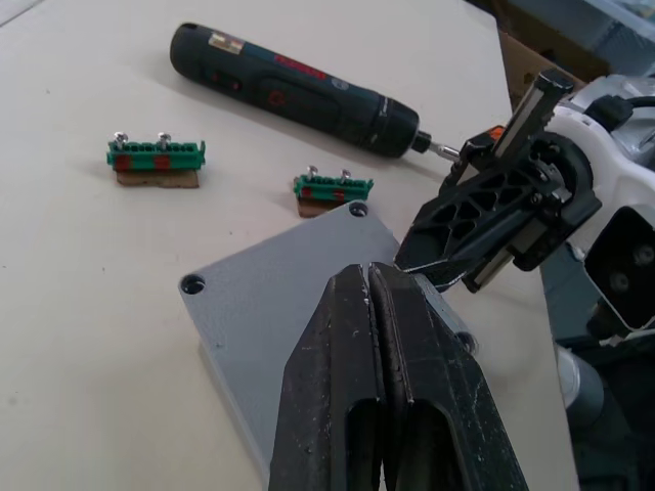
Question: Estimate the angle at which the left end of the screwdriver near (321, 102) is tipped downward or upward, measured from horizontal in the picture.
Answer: 22 degrees up

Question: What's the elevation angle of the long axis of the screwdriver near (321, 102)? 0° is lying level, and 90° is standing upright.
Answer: 1 degree

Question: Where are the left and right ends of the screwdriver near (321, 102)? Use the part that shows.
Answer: (171, 42) and (458, 157)

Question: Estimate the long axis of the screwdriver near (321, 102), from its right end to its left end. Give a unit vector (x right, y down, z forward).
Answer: [-0.93, -0.29, -0.23]

